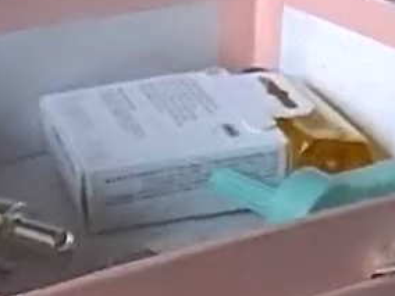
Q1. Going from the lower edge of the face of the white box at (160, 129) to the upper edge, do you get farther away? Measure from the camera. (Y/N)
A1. Y

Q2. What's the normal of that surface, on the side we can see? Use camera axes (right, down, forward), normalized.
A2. (-0.03, -0.89, -0.46)

